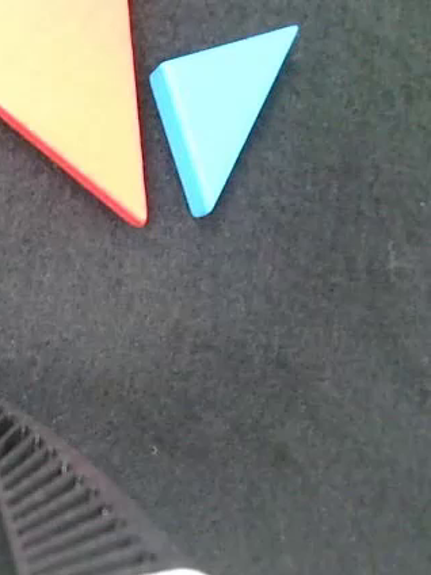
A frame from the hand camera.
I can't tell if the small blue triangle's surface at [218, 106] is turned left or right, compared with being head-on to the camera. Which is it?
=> Right.
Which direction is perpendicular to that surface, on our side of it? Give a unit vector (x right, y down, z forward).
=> (0.49, -0.05, -0.87)
